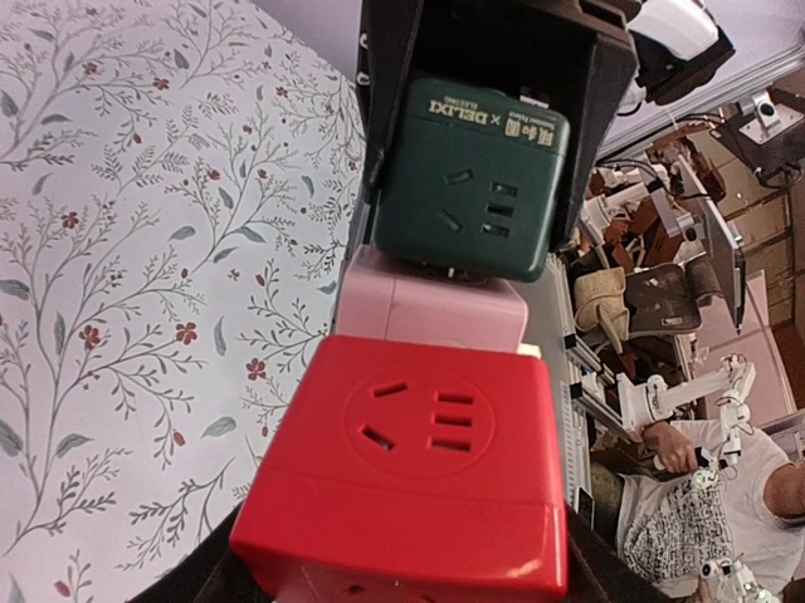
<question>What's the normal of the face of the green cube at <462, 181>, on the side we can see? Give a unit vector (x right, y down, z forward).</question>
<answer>(0.03, 0.21, -0.98)</answer>
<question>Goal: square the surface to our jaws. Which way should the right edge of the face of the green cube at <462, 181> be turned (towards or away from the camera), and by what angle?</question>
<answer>turn it 1 deg towards the camera</answer>
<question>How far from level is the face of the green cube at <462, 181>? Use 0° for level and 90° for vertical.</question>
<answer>57 deg</answer>
